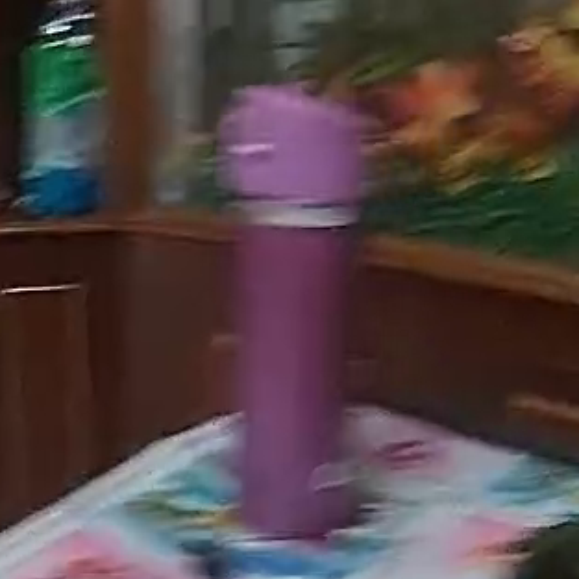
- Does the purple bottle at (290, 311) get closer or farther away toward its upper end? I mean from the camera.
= closer
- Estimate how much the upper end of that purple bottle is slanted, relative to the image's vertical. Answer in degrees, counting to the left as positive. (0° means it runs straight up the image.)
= -1
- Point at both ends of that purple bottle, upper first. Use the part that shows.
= (292, 86) and (286, 539)
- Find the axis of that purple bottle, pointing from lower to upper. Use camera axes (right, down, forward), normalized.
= x=0.02, y=-0.97, z=-0.24
